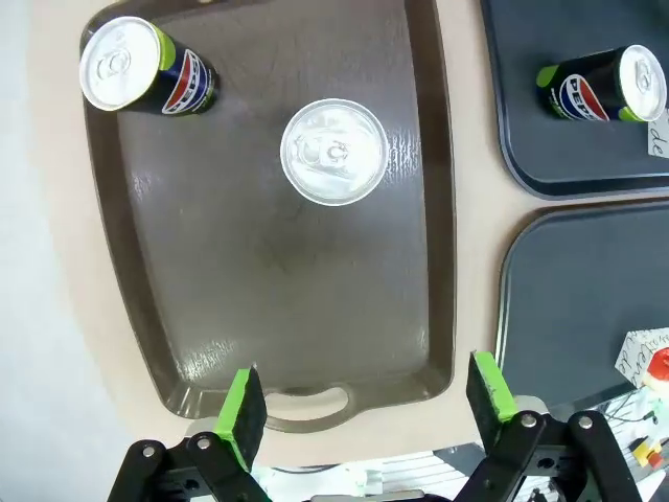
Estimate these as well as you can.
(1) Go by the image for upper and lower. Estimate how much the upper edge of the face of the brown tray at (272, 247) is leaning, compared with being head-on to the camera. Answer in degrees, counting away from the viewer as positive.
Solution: -16
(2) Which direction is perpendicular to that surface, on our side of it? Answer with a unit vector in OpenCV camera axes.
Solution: x=0.15, y=0.29, z=-0.95
